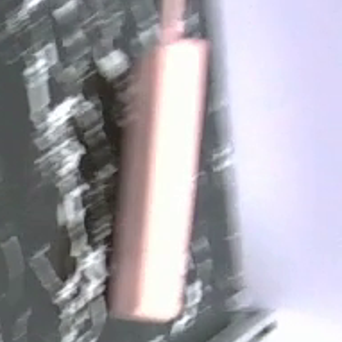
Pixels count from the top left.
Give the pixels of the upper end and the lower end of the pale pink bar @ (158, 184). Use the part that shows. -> (181, 40) and (137, 320)
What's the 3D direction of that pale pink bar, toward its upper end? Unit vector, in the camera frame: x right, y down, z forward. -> [0.10, -0.97, 0.20]
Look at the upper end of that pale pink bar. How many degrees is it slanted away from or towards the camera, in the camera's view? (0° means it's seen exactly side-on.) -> Away by 11°
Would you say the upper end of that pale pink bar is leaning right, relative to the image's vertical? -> Yes
